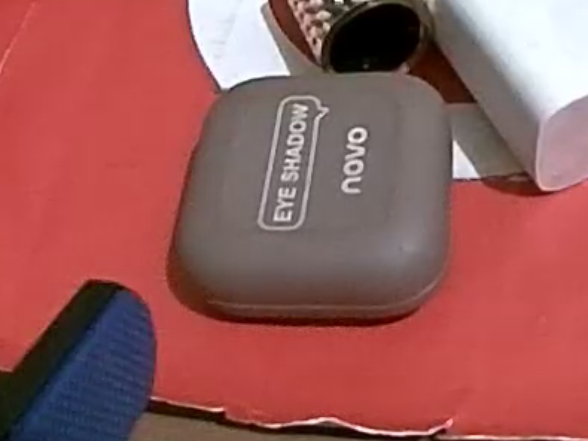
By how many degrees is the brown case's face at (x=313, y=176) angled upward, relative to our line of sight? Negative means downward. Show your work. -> Normal (right, down, forward): (-0.20, -0.55, -0.81)
Result: 37
